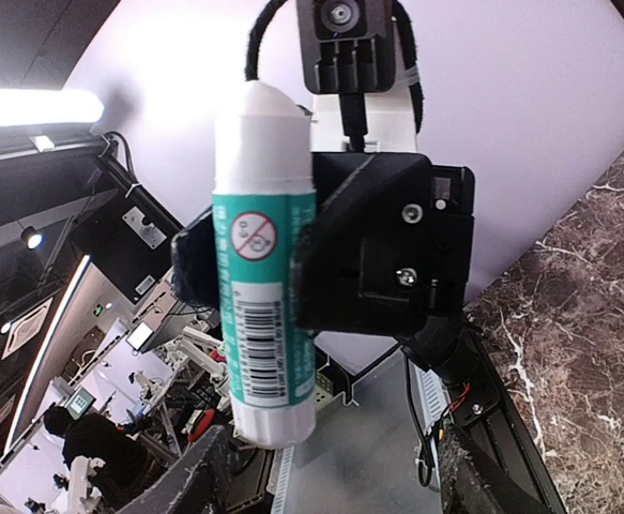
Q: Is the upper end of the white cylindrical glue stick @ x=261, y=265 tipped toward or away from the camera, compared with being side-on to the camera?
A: Toward.
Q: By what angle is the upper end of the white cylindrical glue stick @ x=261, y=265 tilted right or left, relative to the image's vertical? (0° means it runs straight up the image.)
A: 2° left.
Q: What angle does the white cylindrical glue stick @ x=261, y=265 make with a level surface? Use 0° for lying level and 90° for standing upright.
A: 44°.
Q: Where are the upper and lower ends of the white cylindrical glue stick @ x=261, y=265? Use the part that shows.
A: x=260, y=81 and x=274, y=448
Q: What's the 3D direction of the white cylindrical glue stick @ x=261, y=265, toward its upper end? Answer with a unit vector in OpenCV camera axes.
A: [0.00, -0.97, -0.23]
